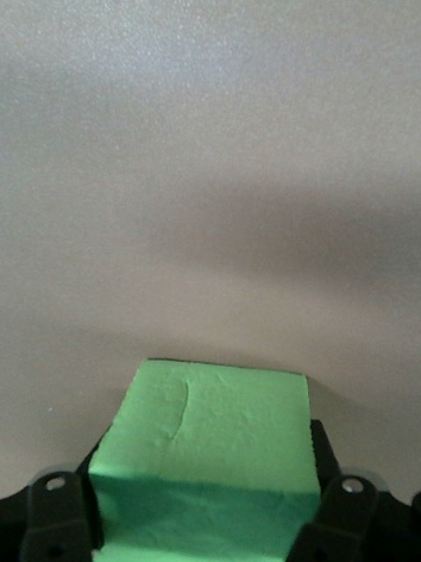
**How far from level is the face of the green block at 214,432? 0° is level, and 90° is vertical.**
89°

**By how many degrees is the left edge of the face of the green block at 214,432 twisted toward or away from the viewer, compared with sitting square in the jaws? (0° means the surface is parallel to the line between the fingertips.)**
7° toward the viewer

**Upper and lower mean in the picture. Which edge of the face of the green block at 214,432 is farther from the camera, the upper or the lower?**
the upper edge

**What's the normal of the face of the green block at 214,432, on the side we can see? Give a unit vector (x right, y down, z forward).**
(0.08, -0.94, -0.34)

